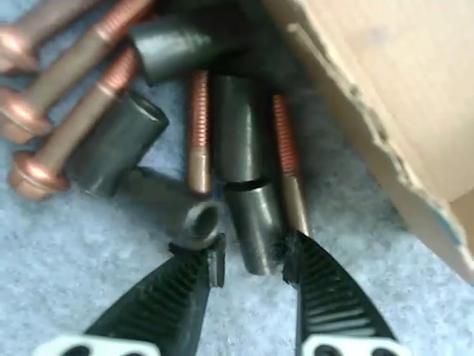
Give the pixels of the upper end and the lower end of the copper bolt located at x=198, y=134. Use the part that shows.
x=198, y=70 and x=198, y=194
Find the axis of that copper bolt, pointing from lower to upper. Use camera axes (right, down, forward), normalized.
x=0.02, y=-0.98, z=-0.18
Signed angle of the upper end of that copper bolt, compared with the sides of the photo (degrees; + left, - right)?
0
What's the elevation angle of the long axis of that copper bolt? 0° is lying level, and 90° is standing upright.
7 deg
